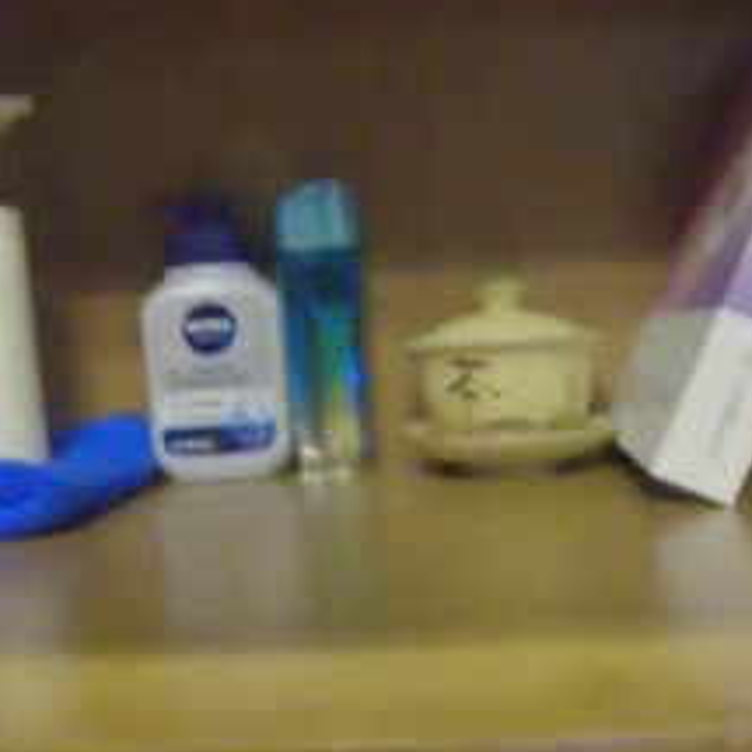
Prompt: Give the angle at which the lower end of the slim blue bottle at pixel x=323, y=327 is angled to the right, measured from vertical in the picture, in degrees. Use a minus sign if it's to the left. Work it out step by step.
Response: Ends: lower x=337, y=477; upper x=310, y=177
Result: 5

